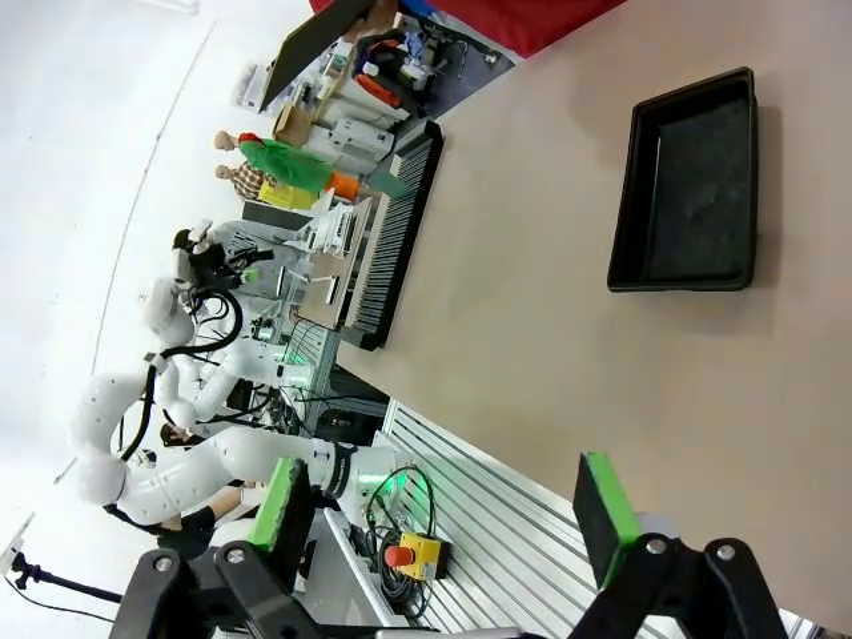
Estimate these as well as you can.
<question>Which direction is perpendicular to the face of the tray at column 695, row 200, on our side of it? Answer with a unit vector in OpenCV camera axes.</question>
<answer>[-0.88, -0.27, -0.39]</answer>
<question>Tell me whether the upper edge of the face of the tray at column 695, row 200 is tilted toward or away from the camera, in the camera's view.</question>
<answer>away</answer>
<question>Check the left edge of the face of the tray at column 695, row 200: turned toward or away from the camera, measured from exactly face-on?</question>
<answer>away</answer>
